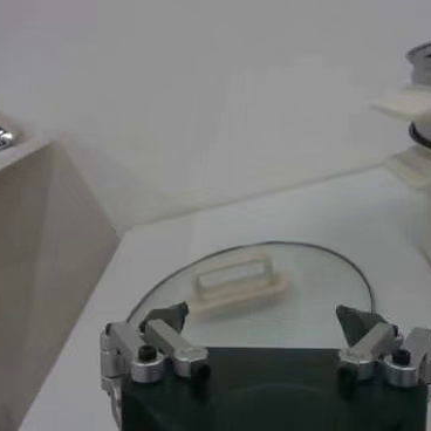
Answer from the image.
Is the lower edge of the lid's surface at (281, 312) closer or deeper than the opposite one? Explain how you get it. Normal (right, down, forward): x=-0.25, y=-0.87, z=-0.42
Result: closer
